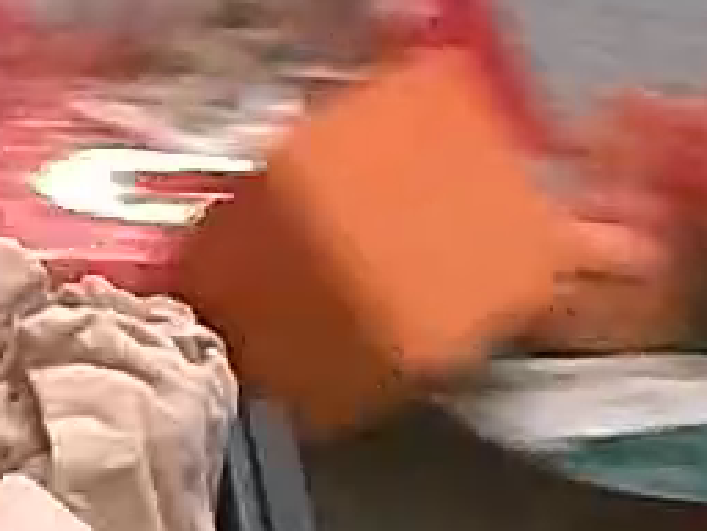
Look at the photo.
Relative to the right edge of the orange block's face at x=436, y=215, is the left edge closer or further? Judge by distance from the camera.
closer
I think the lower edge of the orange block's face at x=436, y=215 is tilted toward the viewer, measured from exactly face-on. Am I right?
yes
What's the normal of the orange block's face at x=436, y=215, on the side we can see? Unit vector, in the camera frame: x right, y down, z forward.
(0.52, -0.37, -0.77)
